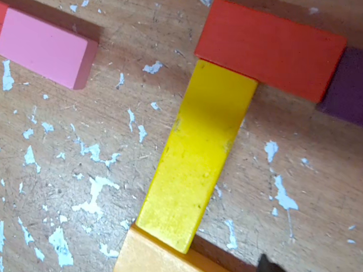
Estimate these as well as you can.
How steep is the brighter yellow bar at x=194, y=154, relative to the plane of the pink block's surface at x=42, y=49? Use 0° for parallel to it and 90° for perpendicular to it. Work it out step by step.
Ends: upper x=225, y=68; lower x=163, y=242
Axis, lower to upper (right, down, forward): [0.35, -0.92, -0.18]
Other normal: [-0.18, 0.15, -0.97]
Result: 2°
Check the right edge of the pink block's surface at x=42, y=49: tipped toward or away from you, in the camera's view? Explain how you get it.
Normal (right, down, forward): [-0.18, 0.15, -0.97]
Result: toward
